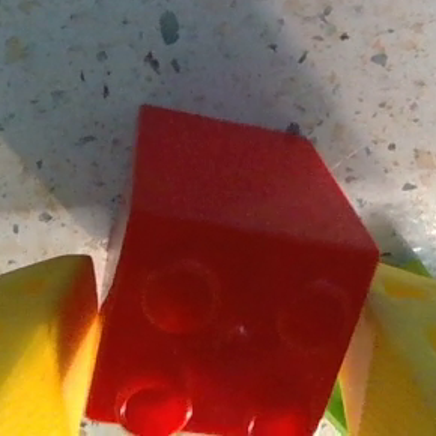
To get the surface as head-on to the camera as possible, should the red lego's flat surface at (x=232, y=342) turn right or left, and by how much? turn it left by 7 degrees
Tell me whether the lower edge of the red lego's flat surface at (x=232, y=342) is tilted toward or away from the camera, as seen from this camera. away
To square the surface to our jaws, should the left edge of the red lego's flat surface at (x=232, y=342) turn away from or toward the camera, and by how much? turn it away from the camera by 4 degrees
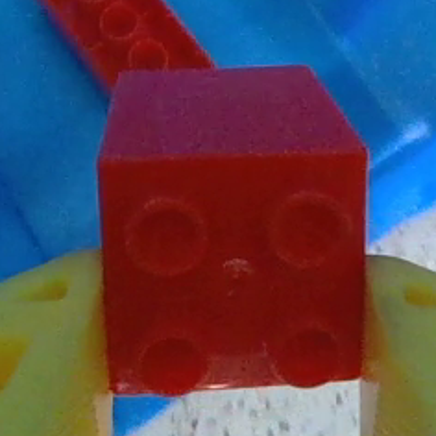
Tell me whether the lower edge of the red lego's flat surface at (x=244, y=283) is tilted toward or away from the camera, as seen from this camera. away
